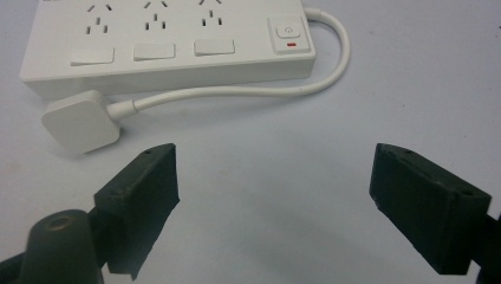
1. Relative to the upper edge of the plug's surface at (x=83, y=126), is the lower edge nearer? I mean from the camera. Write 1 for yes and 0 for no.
0
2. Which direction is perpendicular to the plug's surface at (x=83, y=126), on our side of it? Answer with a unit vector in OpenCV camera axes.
[0.32, 0.59, -0.74]
